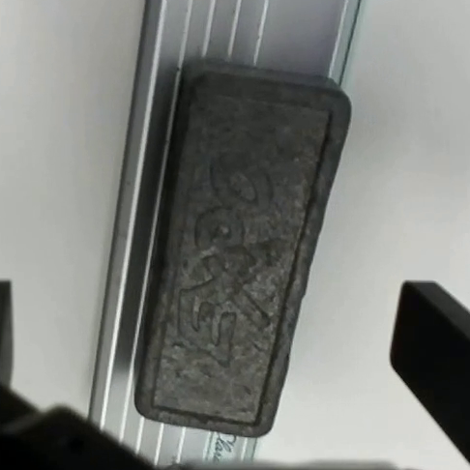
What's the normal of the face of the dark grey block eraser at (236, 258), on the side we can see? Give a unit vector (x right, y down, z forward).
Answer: (0.10, 0.32, -0.94)
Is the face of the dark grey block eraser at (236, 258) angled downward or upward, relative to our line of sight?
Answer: down
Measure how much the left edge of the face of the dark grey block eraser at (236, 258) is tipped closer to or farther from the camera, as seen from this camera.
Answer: 6 deg closer
